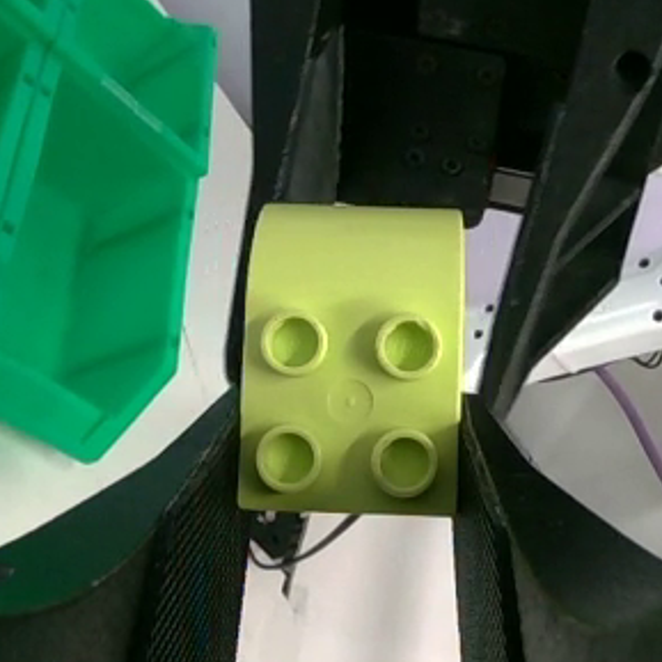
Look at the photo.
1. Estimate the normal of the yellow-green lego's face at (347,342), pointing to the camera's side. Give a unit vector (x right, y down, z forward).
[-0.05, -0.15, -0.99]
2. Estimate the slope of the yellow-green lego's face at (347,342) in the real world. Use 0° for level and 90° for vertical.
63°
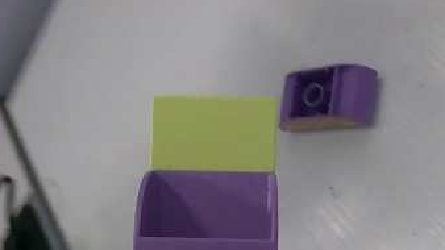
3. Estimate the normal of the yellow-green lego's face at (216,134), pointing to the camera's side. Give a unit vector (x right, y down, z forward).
[-0.02, -0.30, -0.95]
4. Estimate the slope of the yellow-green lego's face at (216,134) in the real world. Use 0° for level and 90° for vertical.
42°
